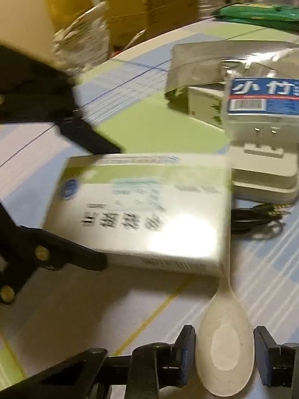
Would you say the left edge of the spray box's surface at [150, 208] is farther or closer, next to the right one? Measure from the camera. Farther
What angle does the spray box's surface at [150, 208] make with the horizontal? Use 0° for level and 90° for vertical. 11 degrees
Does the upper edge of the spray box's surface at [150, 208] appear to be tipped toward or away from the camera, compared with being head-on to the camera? Away from the camera
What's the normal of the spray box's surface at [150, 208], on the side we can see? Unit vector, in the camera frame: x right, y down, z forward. [-0.25, -0.48, -0.84]
